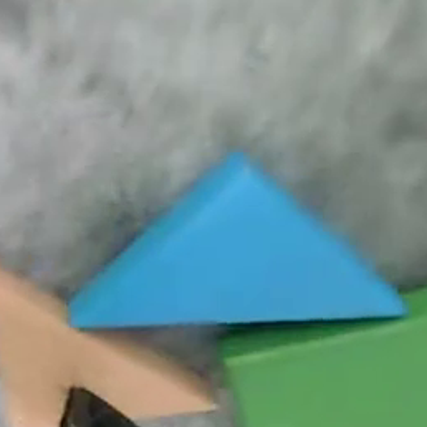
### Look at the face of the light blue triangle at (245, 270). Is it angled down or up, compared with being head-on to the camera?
down

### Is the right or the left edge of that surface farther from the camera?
right

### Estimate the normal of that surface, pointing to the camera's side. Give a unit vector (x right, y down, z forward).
x=0.18, y=0.49, z=-0.85

